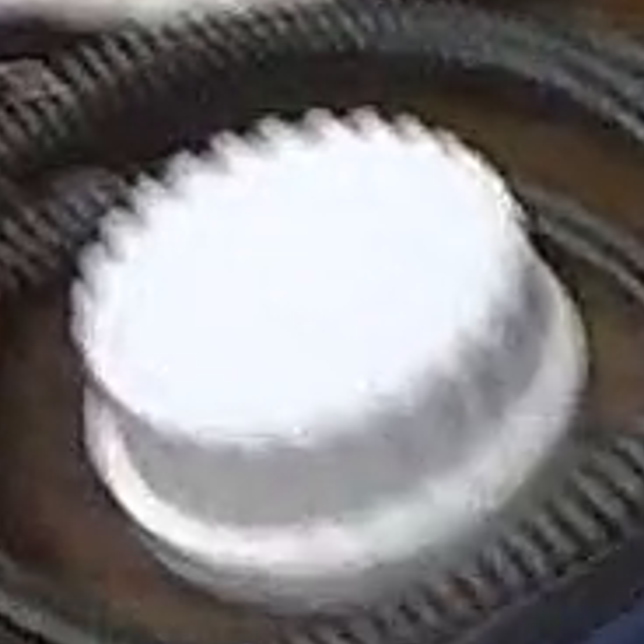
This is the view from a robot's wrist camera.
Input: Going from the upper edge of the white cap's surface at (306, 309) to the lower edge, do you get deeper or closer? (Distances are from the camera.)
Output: Closer
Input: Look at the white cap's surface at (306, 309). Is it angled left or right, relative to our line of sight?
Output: Left
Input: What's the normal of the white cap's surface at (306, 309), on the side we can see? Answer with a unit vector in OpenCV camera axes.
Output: [-0.25, -0.70, -0.67]
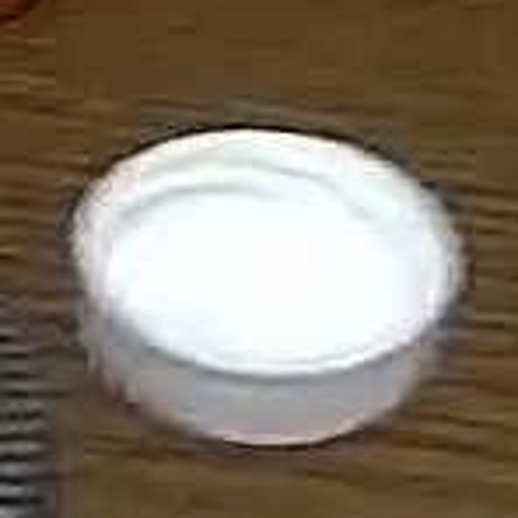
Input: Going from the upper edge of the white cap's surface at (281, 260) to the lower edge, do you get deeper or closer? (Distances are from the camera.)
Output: Closer
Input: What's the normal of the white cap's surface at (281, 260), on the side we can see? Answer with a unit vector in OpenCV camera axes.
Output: [0.10, -0.75, -0.66]
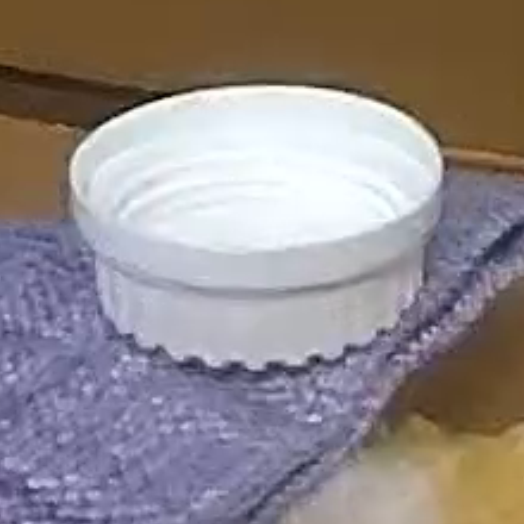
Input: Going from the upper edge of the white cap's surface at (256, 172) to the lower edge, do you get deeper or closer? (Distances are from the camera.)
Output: Closer
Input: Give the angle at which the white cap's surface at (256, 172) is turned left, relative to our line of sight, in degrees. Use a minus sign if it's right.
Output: 4
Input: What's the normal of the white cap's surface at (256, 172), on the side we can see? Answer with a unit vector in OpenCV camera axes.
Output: [-0.05, -0.77, -0.64]
